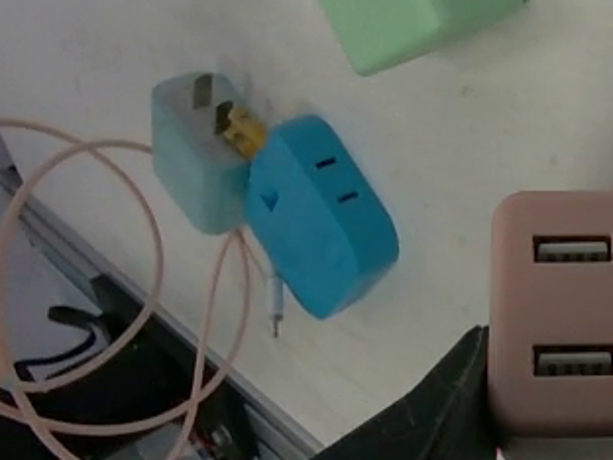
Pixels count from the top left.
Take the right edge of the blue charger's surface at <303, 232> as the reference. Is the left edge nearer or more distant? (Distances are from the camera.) More distant
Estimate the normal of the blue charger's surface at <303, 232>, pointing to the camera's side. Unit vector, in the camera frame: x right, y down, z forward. [-0.83, 0.39, -0.41]
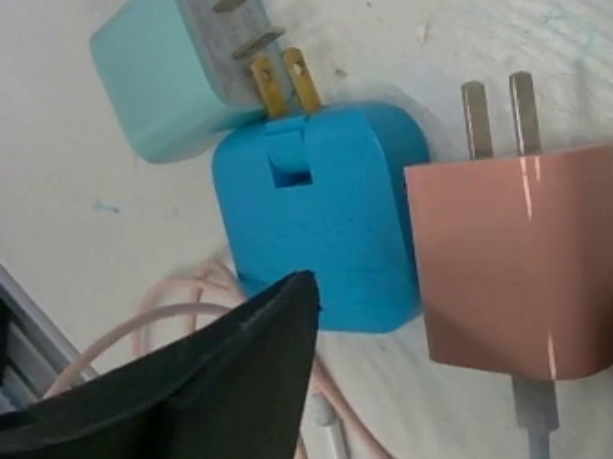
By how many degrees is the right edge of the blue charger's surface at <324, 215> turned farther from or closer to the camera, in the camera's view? 45° closer
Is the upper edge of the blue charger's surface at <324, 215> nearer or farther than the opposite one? Nearer
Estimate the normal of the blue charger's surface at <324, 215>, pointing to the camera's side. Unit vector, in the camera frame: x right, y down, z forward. [-0.70, 0.26, -0.66]
